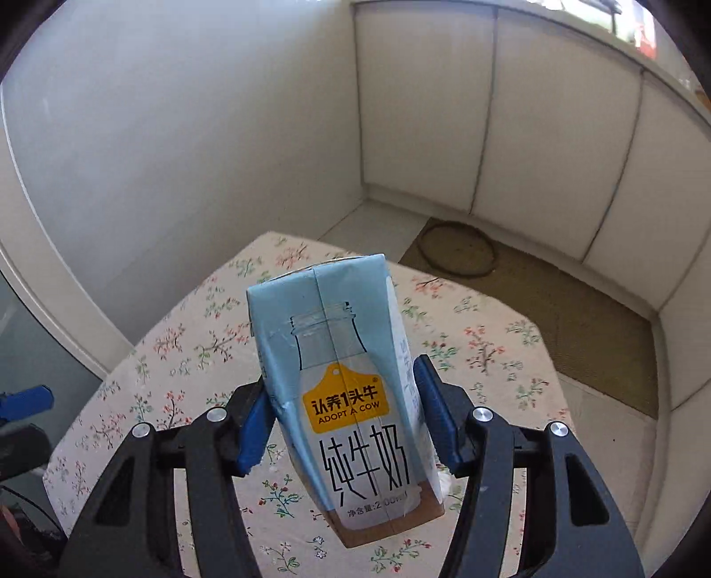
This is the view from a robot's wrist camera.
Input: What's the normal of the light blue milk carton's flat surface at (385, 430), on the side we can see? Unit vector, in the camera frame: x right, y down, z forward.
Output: [0.06, -0.12, -0.99]
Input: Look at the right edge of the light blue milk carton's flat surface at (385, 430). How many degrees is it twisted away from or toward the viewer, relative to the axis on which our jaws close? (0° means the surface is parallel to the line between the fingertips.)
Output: away by 2 deg
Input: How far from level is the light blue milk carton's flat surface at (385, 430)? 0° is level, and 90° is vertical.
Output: 35 deg
